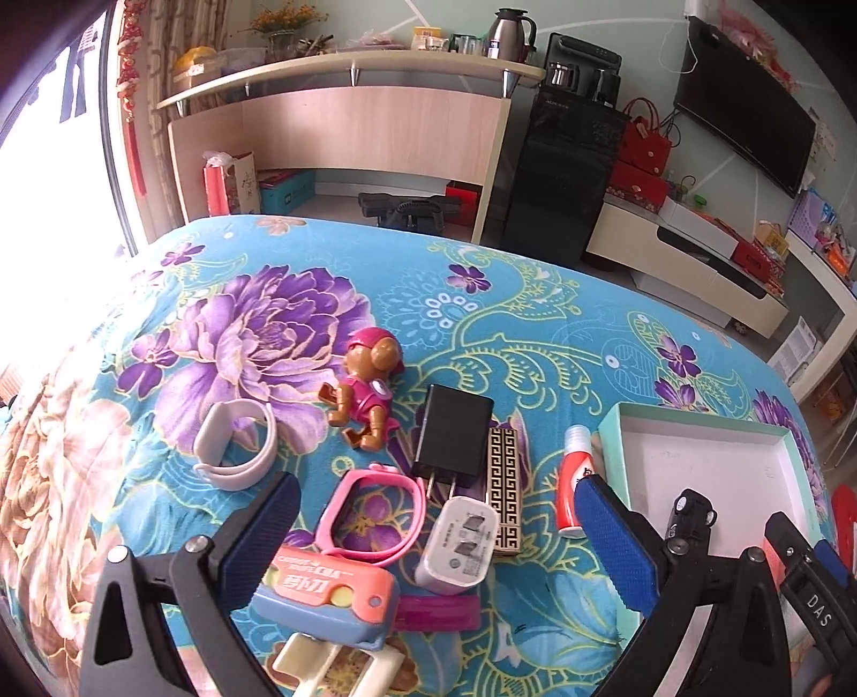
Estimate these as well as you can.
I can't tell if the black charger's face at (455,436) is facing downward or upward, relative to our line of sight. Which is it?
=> Up
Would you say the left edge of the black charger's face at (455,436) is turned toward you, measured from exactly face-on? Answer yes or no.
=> Yes
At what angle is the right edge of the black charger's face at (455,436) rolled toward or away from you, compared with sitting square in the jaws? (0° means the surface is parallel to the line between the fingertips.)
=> 7 degrees away
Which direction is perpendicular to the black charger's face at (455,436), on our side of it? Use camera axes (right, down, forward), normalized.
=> [0.12, -0.59, -0.80]
